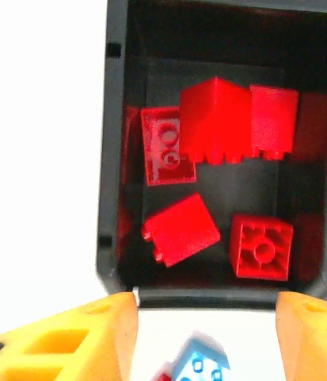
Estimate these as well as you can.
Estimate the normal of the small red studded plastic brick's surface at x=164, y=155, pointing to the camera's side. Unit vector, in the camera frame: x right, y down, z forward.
(-0.05, 0.04, -1.00)

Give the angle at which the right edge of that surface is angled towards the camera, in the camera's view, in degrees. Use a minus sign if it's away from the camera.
3

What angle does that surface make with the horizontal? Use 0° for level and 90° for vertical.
2 deg

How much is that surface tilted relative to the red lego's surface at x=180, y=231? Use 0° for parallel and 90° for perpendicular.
1 deg

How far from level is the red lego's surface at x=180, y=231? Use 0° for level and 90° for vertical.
2 deg

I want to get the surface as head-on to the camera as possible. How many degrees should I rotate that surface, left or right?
Turn it right by 1 deg

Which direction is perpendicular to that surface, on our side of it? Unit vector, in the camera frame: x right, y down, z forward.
(-0.06, 0.04, -1.00)

